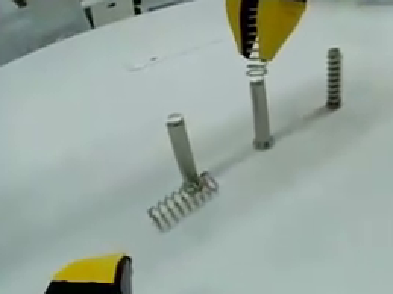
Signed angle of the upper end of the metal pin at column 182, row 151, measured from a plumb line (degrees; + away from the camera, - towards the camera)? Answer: -1
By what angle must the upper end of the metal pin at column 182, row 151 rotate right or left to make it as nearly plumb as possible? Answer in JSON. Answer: {"turn": "none", "degrees": 0}
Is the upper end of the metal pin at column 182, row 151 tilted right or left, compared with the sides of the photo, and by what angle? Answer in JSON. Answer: {"direction": "left", "degrees": 16}
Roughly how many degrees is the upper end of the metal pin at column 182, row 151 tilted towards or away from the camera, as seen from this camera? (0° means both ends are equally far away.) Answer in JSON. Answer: {"direction": "towards", "degrees": 34}
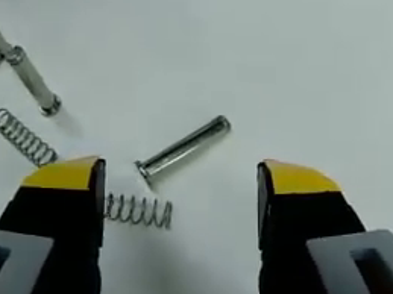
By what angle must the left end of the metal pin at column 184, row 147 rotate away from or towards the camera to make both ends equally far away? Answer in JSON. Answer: {"turn": "away", "degrees": 4}
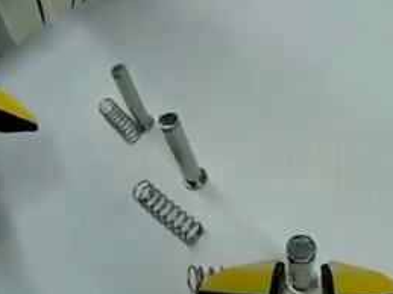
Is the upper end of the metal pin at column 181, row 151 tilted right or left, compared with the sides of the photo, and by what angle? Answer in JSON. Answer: {"direction": "left", "degrees": 25}
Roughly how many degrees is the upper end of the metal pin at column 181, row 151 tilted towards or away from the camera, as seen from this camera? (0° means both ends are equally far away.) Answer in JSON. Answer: {"direction": "towards", "degrees": 49}
